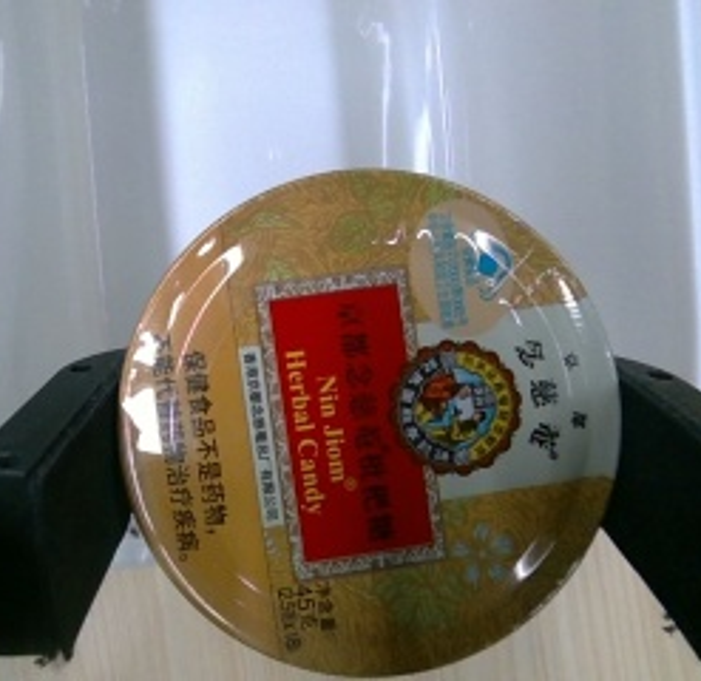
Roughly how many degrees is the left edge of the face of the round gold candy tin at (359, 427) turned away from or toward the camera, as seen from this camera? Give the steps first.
Normal (right, down, forward): (0.12, -0.01, -0.99)
Result: toward by 7 deg

